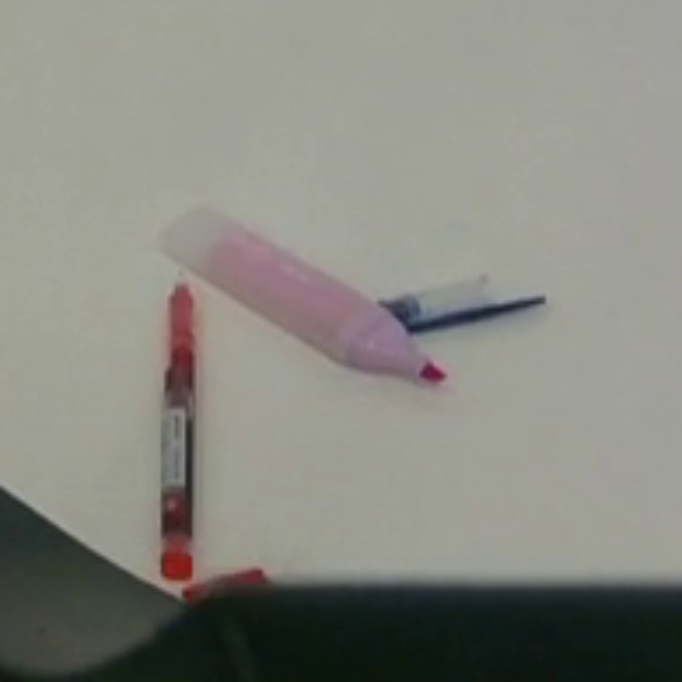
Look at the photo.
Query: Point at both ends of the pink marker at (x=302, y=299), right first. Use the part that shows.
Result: (x=442, y=381) and (x=172, y=224)
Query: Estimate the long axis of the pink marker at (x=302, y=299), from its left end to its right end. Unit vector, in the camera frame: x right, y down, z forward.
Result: x=0.78, y=0.49, z=-0.39
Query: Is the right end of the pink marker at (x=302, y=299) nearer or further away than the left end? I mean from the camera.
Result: Nearer.
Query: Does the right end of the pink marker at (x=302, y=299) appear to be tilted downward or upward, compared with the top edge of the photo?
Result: Down.
